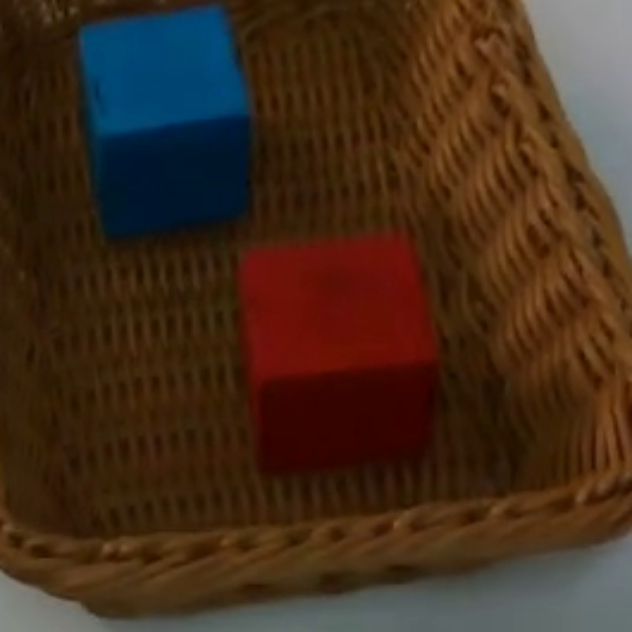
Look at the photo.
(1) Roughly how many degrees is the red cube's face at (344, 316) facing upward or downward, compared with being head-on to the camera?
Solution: 39 degrees upward.
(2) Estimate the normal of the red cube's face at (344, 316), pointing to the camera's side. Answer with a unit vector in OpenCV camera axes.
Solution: x=0.06, y=-0.63, z=-0.78
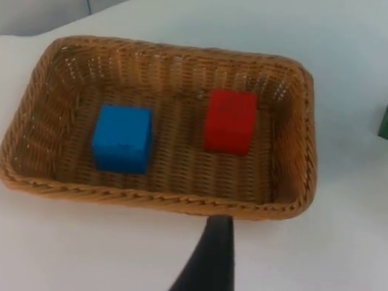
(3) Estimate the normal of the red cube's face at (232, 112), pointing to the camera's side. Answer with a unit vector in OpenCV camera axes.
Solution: x=0.00, y=-0.52, z=-0.86
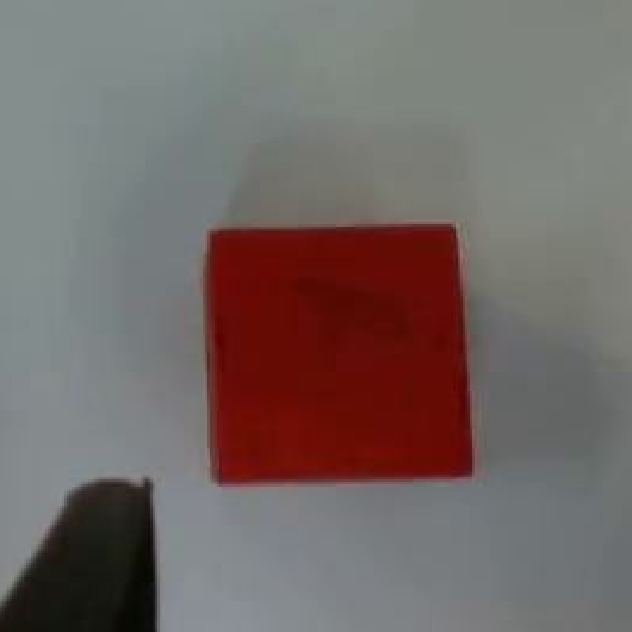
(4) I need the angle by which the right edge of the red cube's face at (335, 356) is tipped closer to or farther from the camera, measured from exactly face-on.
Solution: 6 degrees farther from the camera.
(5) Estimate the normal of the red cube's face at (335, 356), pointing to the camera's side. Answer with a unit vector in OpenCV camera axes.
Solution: x=0.09, y=-0.15, z=-0.98
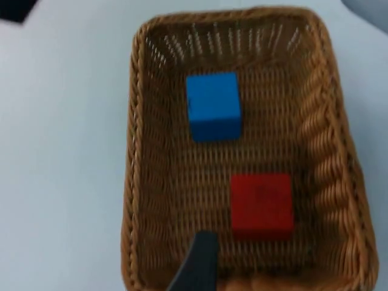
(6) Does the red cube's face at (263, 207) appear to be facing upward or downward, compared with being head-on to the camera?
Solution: Upward.
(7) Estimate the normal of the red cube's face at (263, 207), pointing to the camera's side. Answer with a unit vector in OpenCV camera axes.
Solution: x=-0.10, y=-0.43, z=-0.90
